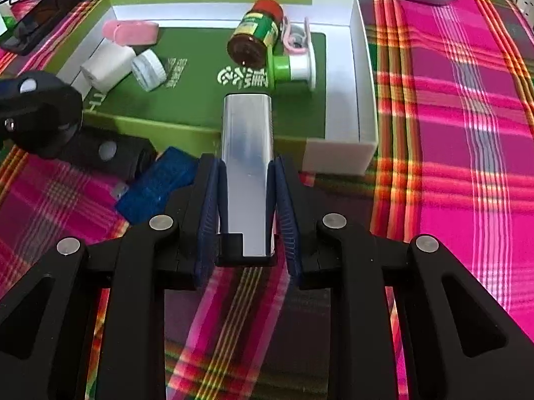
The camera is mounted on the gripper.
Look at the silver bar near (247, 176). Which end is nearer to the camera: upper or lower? the lower end
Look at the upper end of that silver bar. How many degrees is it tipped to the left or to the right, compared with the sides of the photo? to the left by 1 degree
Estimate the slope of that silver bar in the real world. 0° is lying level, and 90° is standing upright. 7 degrees
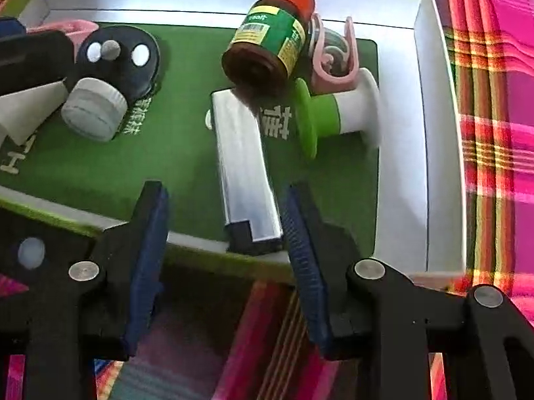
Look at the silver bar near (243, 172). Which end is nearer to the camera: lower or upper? the lower end
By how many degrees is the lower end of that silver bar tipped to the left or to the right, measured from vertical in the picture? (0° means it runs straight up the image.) to the right by 9 degrees
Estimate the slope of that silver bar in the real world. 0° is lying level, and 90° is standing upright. 2 degrees
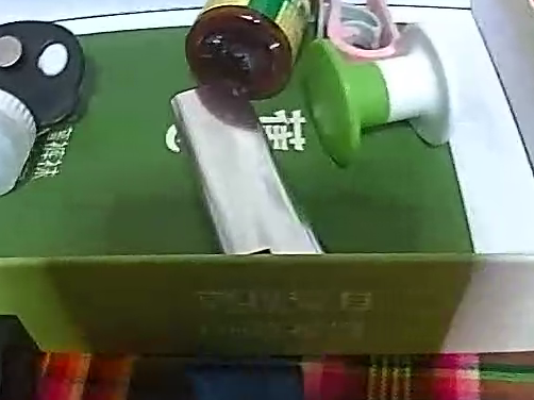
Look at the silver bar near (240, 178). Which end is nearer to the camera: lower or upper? the lower end
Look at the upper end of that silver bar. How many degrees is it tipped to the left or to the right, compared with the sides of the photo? to the left by 25 degrees
